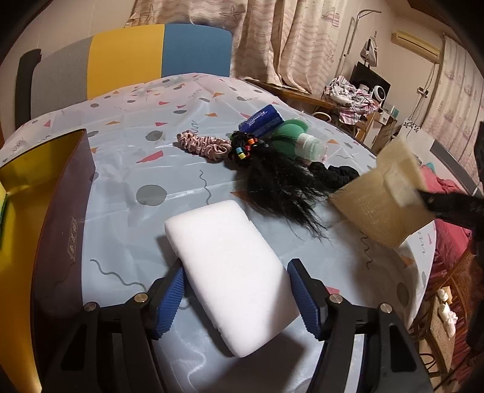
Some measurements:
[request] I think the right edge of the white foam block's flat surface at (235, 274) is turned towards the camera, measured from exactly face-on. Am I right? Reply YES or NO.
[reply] NO
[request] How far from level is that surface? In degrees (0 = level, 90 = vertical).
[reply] 11°
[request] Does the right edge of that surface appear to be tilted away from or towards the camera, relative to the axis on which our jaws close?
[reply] away from the camera
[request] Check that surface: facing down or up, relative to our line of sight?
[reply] up
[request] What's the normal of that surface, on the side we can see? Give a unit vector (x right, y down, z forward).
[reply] x=0.20, y=-0.62, z=-0.75
